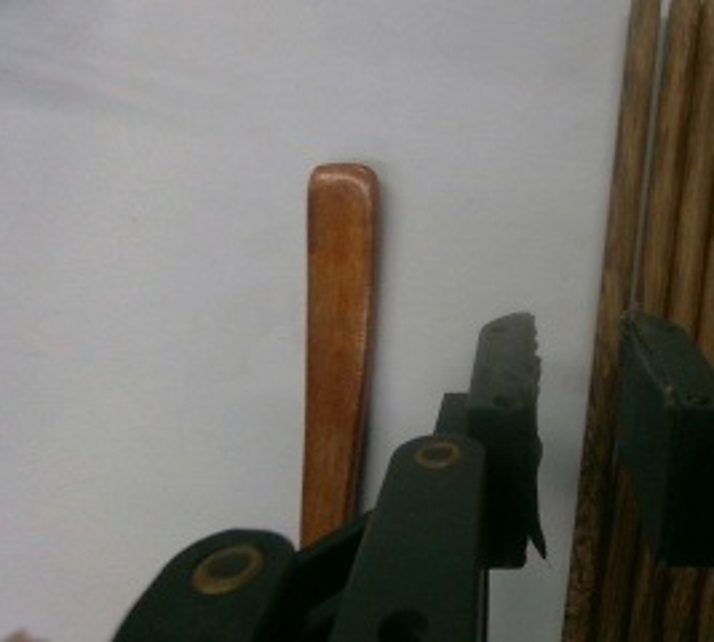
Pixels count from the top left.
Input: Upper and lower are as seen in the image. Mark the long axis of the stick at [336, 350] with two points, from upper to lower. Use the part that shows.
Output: [342, 164] and [331, 542]
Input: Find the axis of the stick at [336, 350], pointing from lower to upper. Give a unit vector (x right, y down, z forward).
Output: (0.03, -1.00, 0.05)
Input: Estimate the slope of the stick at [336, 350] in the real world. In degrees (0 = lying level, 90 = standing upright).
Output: 2°
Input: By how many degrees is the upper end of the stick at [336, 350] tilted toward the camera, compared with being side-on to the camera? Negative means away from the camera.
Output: 0
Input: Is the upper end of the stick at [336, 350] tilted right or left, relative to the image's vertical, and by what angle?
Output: right by 2°
